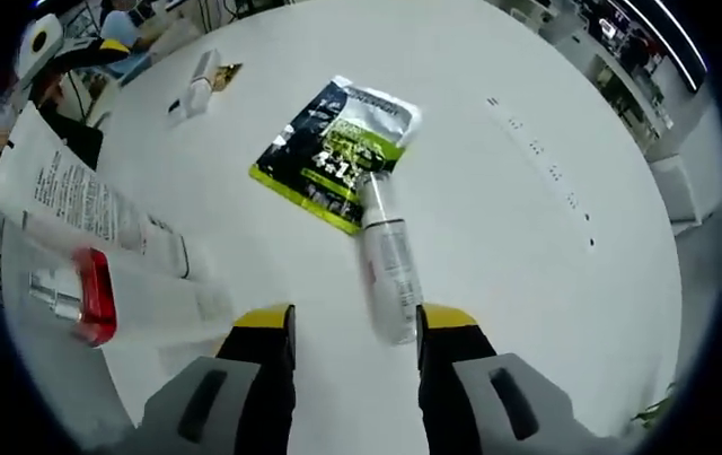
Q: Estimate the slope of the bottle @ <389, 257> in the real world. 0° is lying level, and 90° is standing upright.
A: 1 degree
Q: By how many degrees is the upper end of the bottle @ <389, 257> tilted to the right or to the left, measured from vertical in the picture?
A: 10 degrees left
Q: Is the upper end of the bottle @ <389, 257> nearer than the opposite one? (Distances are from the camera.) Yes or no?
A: no
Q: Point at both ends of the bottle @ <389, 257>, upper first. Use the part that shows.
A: <372, 171> and <403, 343>
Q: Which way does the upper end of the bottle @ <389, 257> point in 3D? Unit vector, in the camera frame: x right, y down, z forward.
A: x=-0.15, y=-0.94, z=0.29
